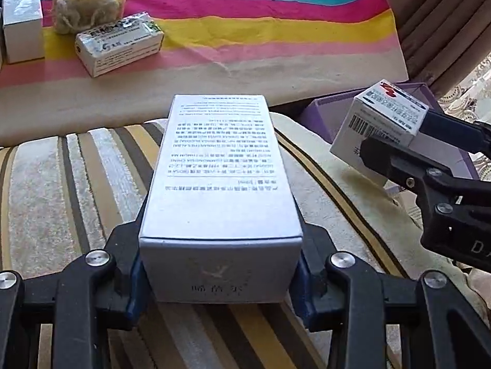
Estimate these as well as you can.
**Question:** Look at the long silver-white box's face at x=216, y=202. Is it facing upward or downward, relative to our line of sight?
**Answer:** up

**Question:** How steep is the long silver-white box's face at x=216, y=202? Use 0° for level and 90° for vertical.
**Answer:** 25°

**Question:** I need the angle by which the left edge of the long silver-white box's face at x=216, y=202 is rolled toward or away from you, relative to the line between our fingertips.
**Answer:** 1° away

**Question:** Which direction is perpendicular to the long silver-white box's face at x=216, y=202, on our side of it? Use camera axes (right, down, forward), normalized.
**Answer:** x=0.06, y=-0.62, z=-0.78

